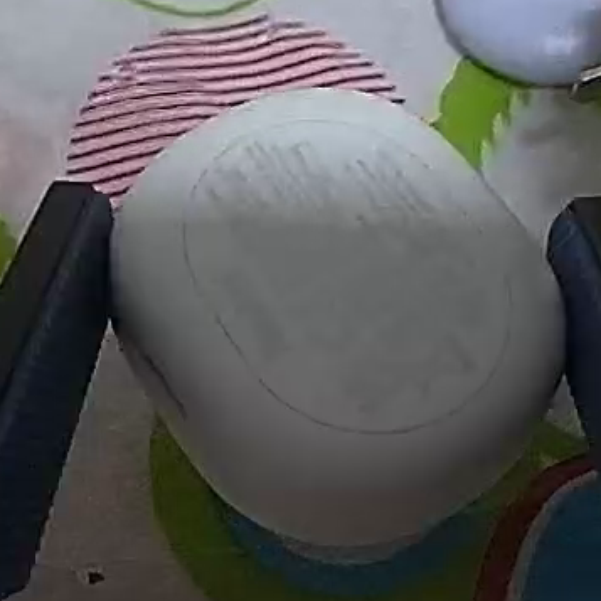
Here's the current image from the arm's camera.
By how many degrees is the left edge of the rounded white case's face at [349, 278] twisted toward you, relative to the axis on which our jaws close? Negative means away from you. 1
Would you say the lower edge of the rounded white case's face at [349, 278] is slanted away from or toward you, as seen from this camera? toward
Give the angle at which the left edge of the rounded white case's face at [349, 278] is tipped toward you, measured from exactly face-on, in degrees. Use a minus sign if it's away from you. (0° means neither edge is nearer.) 3
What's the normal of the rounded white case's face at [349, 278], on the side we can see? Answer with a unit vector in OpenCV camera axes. (0.01, -0.39, -0.92)
